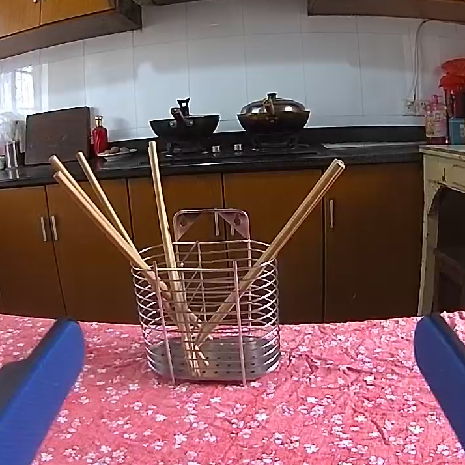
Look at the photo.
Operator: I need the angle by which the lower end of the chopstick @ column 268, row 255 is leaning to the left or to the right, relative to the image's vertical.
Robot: Left by 39°
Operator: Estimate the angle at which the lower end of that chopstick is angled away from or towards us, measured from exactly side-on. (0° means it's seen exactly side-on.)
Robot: Away by 14°
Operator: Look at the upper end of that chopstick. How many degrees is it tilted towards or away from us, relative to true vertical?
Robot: Away by 1°
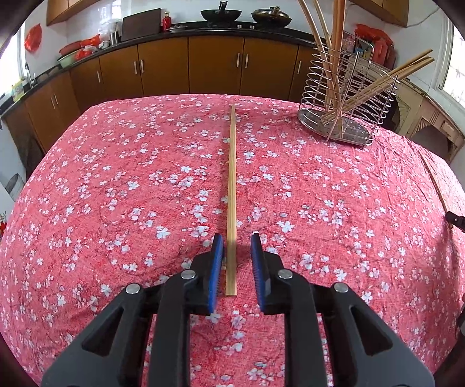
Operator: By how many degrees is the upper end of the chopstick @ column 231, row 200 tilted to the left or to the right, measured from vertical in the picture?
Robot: Right by 1°
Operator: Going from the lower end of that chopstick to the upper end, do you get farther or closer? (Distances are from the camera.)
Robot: Farther
